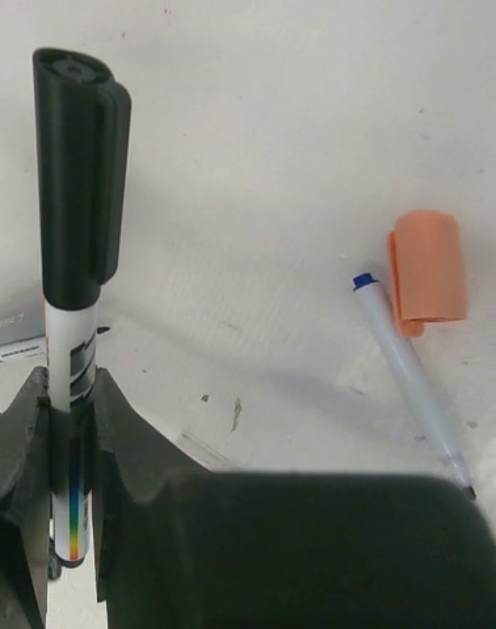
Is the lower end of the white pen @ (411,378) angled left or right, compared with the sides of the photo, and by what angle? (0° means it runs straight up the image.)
right by 28 degrees
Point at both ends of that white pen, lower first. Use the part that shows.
(474,497) and (356,276)
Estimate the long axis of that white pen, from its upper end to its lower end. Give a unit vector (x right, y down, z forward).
x=0.38, y=0.90, z=-0.21
